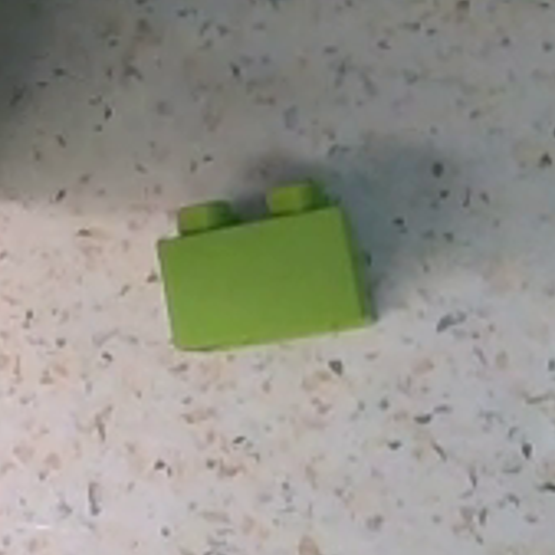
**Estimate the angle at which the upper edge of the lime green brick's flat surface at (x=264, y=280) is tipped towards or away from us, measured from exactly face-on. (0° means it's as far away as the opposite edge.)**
4° away.

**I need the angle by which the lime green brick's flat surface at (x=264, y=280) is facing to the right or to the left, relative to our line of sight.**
7° left.

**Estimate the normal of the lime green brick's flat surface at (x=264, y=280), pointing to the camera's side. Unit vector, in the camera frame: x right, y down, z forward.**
x=-0.10, y=-0.07, z=-0.99

